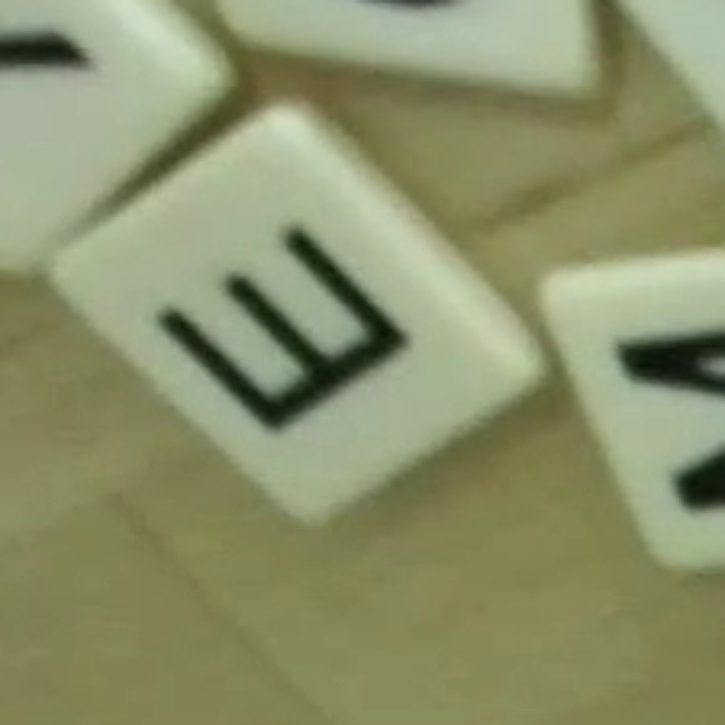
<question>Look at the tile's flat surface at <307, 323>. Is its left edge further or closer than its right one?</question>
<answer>further</answer>
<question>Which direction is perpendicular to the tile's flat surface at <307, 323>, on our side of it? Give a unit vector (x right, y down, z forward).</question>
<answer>[-0.40, 0.30, -0.86]</answer>
